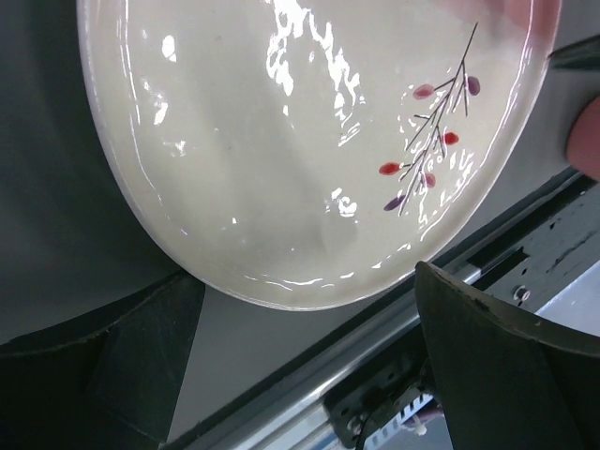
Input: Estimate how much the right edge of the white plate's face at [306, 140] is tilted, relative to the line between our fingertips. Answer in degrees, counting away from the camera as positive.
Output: 33
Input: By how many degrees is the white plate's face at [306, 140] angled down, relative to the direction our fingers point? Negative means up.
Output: -19
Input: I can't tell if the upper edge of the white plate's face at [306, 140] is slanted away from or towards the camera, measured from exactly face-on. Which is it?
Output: towards
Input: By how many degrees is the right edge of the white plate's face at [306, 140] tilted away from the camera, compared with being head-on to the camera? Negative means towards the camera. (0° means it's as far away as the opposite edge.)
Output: 33
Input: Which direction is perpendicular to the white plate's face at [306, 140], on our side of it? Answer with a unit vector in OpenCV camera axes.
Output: (0.52, 0.43, -0.74)
